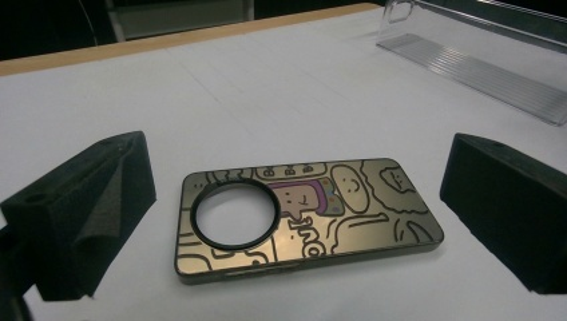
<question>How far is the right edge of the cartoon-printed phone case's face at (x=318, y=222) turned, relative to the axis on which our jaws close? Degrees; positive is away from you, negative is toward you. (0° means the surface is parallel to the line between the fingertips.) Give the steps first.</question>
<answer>Normal (right, down, forward): x=0.06, y=-0.71, z=-0.71
Line between the fingertips: x=1.00, y=0.00, z=0.00
Result: 3</answer>
